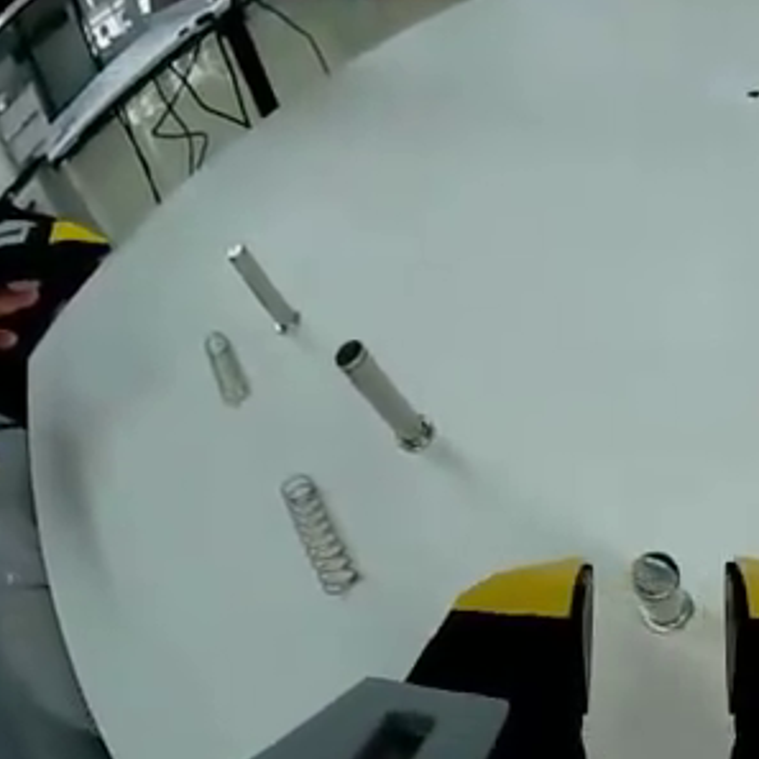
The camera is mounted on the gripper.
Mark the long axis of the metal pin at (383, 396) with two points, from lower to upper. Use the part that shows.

(426, 444) and (342, 346)

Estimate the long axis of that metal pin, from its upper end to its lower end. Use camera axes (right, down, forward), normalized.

x=0.45, y=0.53, z=0.71

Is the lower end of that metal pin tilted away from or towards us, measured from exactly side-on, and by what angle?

48° away

